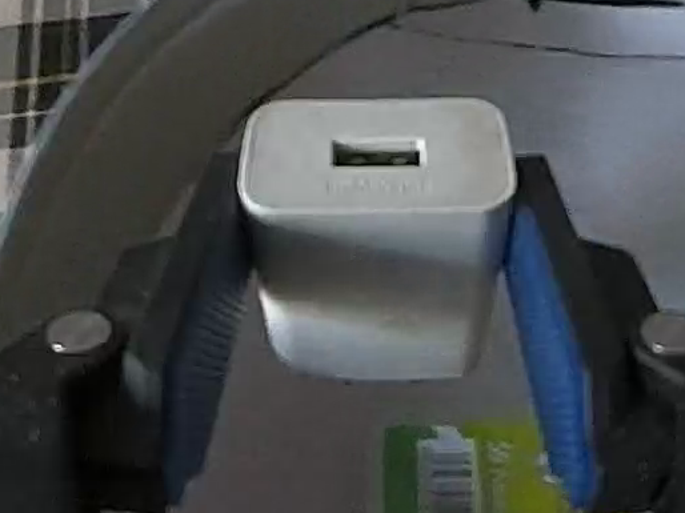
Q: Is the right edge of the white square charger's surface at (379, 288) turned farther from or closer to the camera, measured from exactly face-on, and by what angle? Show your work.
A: Normal (right, down, forward): (-0.06, 0.74, -0.67)
Result: 2° closer to the camera
